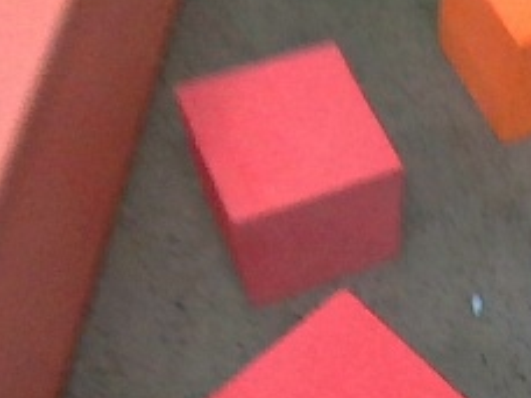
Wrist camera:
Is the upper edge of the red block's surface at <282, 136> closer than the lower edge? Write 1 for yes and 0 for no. 0
